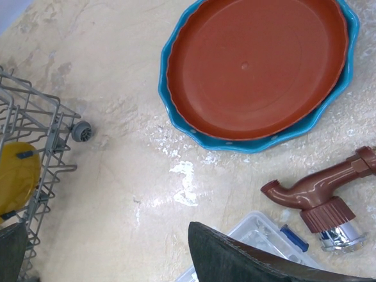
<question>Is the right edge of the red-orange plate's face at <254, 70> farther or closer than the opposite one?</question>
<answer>closer</answer>
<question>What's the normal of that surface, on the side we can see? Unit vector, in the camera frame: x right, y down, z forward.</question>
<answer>[-0.39, -0.07, -0.92]</answer>
